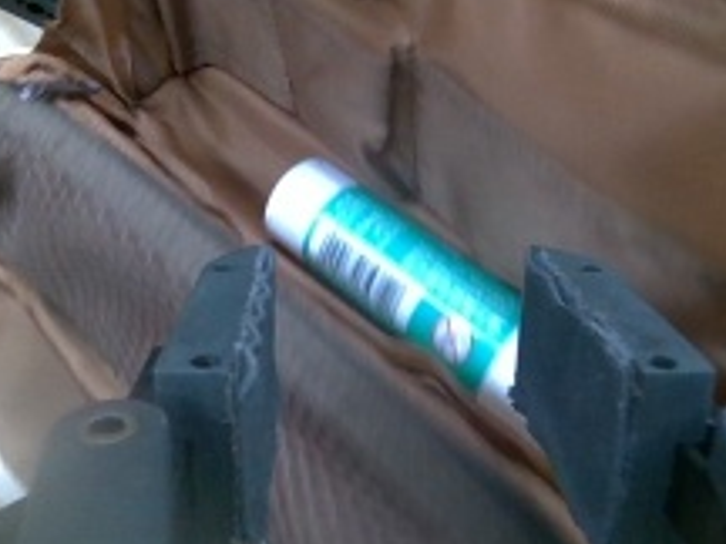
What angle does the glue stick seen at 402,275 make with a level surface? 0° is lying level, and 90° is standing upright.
1°
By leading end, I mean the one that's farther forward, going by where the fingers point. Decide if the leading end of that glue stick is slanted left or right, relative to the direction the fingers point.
left
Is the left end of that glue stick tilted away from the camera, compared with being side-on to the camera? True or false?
true
